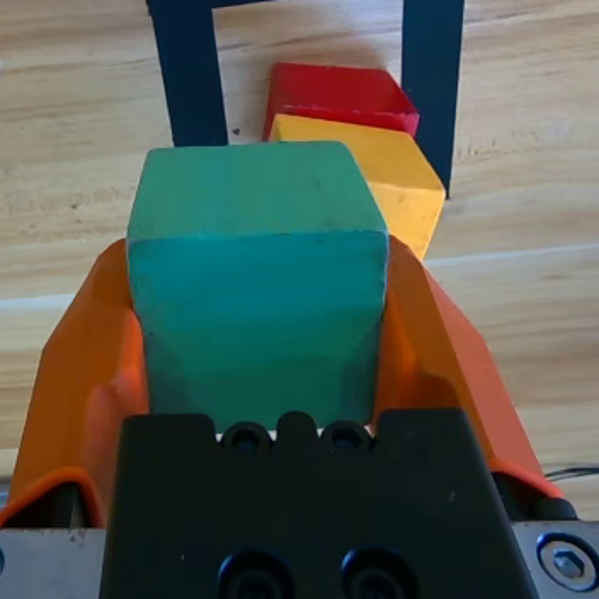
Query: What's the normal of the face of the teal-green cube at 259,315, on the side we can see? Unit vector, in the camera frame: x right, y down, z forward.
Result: x=0.12, y=0.52, z=-0.84
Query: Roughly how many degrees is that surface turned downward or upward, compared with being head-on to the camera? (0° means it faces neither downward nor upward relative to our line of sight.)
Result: downward by 33 deg
